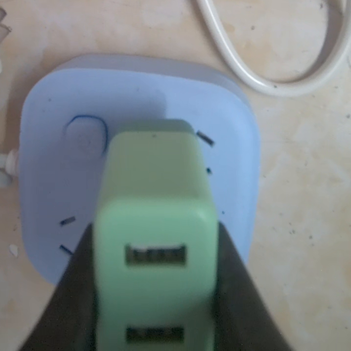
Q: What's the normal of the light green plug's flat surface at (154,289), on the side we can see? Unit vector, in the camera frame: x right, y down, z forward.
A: x=0.04, y=0.49, z=-0.87
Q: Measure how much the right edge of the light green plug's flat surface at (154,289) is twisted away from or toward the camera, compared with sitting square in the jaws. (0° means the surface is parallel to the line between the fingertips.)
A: 2° toward
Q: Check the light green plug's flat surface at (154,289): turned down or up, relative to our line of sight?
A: down
